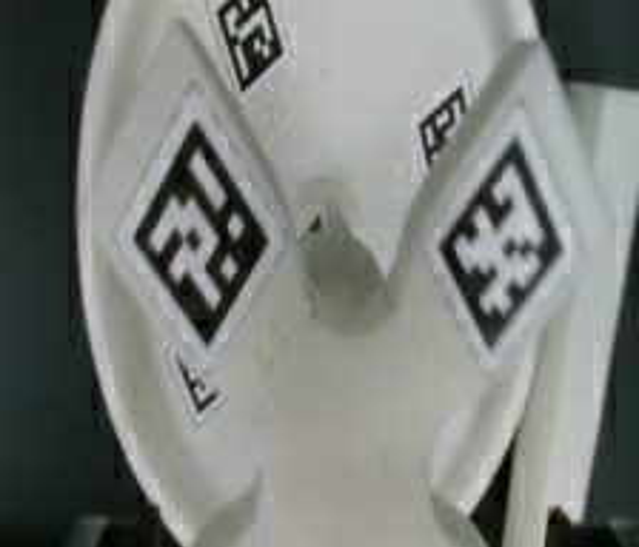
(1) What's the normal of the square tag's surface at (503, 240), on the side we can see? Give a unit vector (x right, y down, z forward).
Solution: x=0.04, y=0.29, z=-0.96
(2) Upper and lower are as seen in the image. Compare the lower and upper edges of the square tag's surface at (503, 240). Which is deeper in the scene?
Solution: lower
